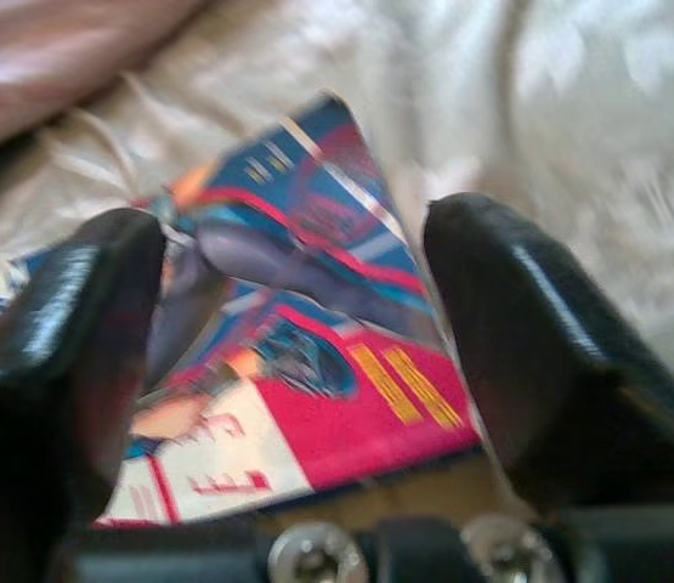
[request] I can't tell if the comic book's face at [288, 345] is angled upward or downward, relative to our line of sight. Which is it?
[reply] Upward
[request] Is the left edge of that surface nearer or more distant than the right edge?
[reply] More distant
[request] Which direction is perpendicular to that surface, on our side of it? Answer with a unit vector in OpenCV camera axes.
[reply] (-0.29, -0.47, -0.84)
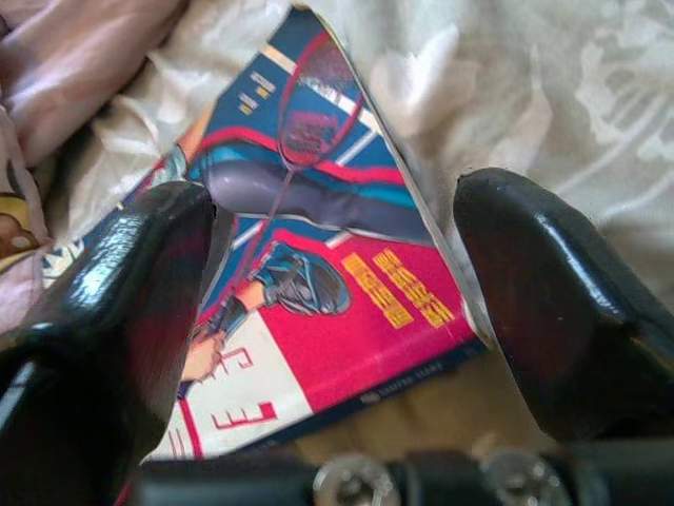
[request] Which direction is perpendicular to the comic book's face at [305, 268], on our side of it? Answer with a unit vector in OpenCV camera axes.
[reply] (-0.55, -0.33, -0.77)
